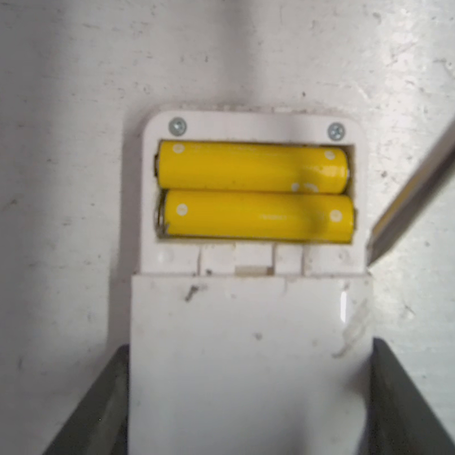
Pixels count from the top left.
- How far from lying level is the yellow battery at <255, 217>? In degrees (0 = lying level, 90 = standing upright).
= 3°
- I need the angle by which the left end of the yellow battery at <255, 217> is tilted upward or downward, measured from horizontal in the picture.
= upward by 2°
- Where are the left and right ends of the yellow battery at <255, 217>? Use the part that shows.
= <159, 213> and <353, 220>
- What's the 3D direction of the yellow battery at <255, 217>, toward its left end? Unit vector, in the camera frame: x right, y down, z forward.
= (-1.00, -0.03, 0.01)
